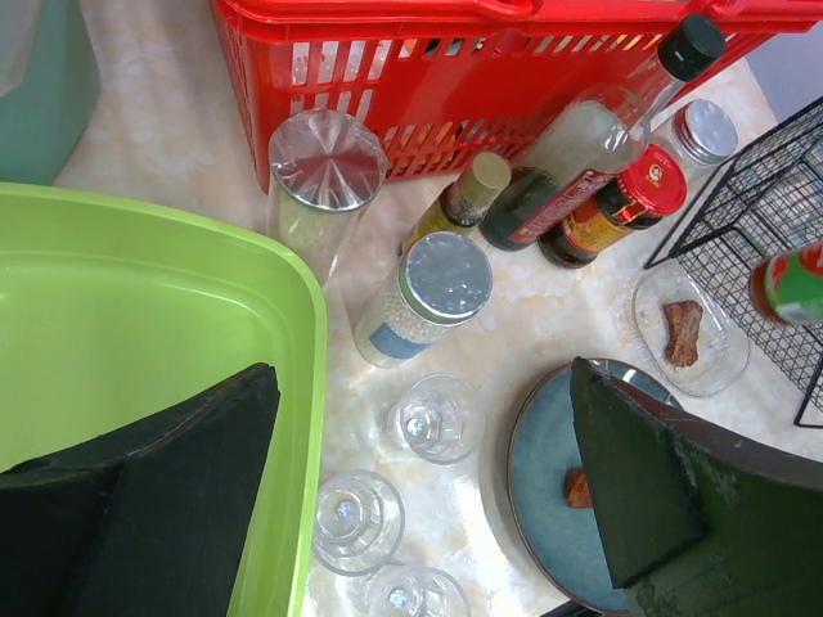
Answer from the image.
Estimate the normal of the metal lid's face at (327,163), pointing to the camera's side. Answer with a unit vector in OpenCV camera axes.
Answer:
[0.30, -0.25, -0.92]
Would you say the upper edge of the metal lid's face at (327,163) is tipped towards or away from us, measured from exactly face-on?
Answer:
away from us
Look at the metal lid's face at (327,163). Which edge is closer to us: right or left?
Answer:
the left edge
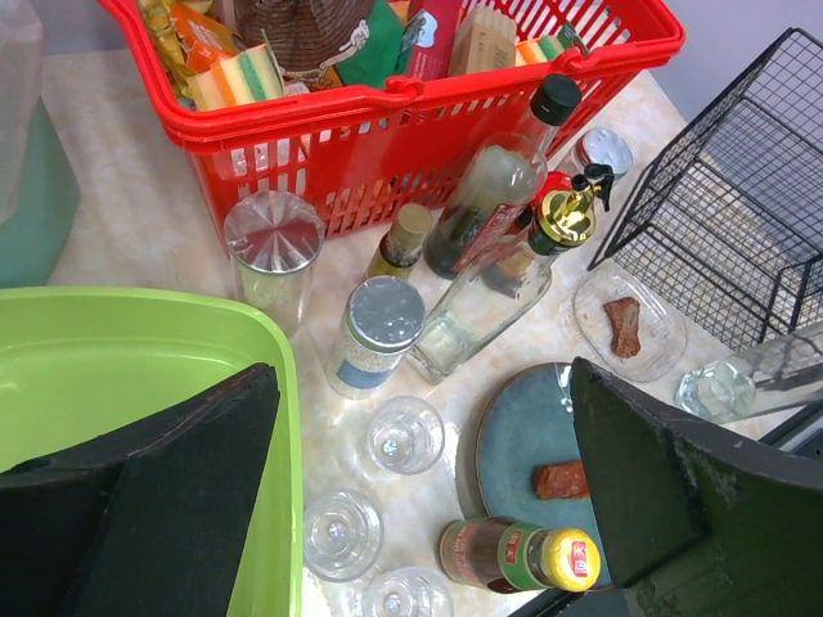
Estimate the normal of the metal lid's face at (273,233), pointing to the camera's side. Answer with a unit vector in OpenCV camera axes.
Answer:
[0.26, -0.35, -0.90]
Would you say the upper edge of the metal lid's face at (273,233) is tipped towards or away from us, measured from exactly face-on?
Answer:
away from us
